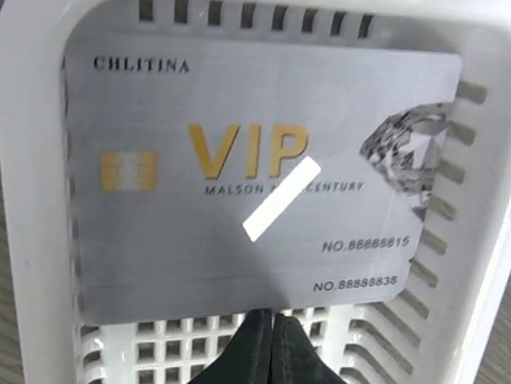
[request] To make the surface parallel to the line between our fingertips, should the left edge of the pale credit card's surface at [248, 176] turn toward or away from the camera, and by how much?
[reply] turn it 17° away from the camera
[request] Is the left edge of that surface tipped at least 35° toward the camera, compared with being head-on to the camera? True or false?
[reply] false
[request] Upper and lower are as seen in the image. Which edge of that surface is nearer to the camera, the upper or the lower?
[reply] the upper edge
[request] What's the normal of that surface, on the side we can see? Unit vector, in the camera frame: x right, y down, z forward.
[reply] x=0.25, y=0.37, z=-0.89
